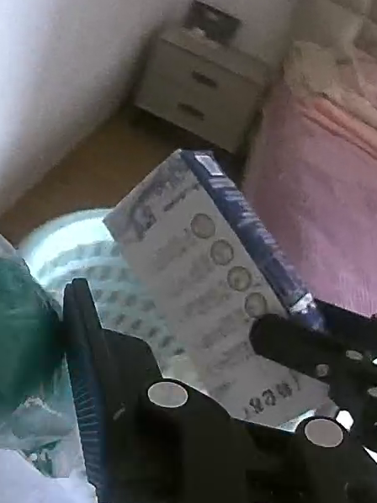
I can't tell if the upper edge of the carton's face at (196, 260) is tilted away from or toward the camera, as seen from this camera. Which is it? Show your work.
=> Normal (right, down, forward): [-0.43, 0.12, -0.90]
Result: toward
